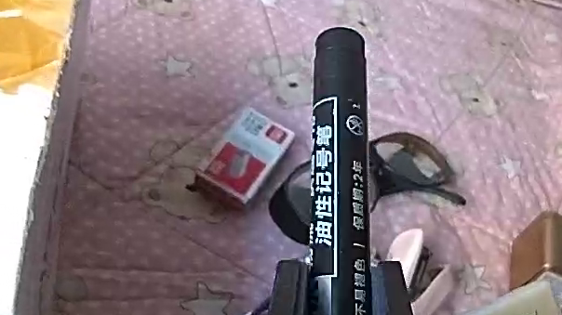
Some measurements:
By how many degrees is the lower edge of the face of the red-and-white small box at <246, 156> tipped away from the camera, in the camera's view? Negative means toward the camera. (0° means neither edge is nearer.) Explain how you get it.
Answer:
Normal (right, down, forward): x=0.27, y=-0.61, z=-0.74
Result: -39
